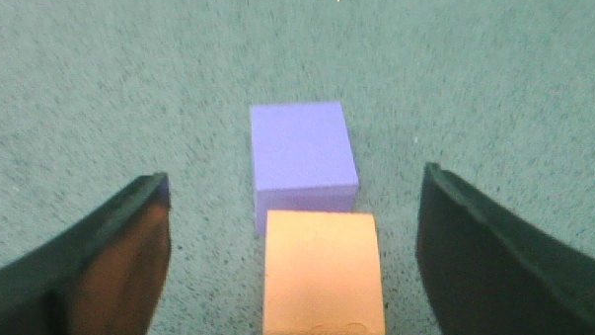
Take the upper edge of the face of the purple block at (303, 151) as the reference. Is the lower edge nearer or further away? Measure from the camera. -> Nearer
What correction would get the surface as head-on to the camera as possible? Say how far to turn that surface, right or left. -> Turn it left by 4 degrees
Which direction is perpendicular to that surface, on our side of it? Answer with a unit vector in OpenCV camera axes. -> x=0.05, y=-0.50, z=-0.86
